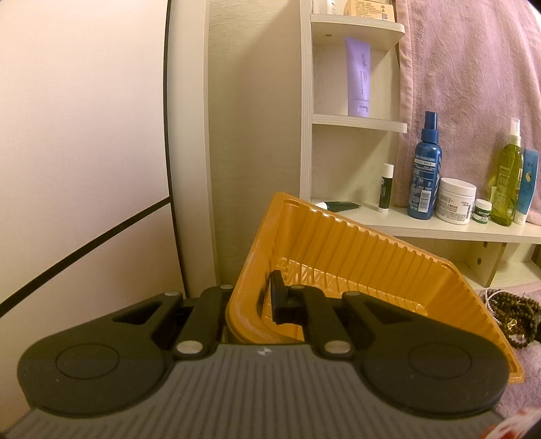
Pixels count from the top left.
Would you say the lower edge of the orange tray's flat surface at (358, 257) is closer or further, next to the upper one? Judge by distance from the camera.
further
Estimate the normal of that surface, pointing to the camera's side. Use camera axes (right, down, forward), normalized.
[-0.07, 0.22, -0.97]
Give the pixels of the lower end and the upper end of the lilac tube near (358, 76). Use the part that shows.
(357, 116) and (357, 37)
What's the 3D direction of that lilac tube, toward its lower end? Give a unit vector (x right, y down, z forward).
[-0.03, 0.94, 0.34]
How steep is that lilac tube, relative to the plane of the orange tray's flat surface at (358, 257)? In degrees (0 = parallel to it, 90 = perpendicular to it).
7 deg
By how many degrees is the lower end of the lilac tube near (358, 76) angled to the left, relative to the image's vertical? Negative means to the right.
0
